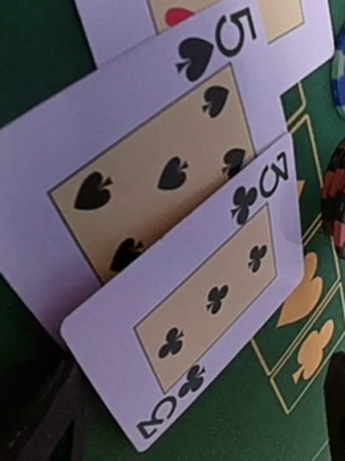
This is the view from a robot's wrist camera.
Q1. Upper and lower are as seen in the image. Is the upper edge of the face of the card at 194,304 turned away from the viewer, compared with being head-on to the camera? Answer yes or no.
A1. No

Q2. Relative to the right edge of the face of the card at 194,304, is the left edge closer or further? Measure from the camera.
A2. Closer

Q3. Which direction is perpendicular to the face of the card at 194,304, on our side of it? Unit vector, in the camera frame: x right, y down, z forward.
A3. [0.67, 0.30, -0.68]

